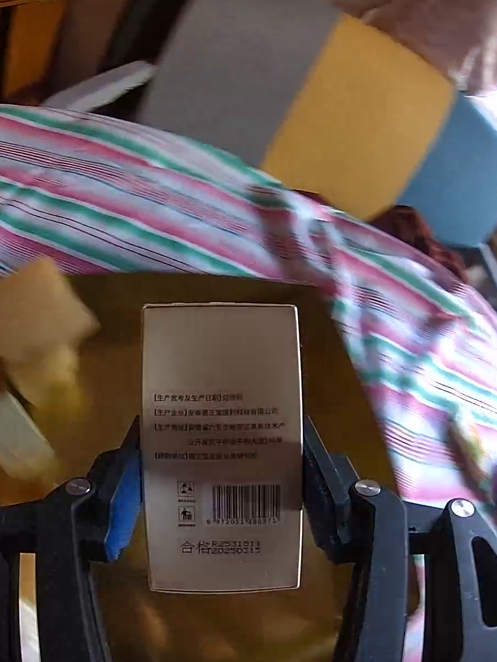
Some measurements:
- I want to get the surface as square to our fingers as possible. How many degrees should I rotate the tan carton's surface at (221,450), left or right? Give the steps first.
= Normal (right, down, forward): (0.11, -0.40, -0.91)
Fingers: (-0.09, -0.26, 0.96)
Result: Turn it 2 degrees left
